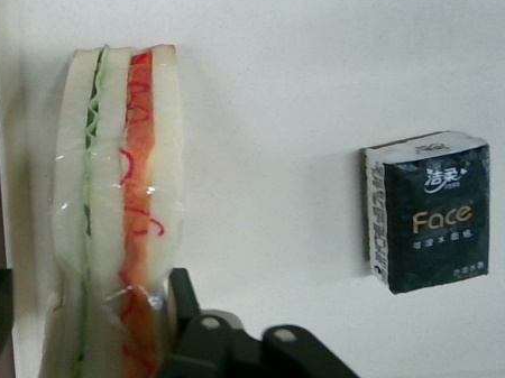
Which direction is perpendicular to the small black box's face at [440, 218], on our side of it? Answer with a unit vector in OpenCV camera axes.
[0.33, 0.34, -0.88]

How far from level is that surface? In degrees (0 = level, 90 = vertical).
0 deg

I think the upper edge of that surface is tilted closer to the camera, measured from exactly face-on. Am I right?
yes

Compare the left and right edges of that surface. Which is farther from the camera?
the right edge

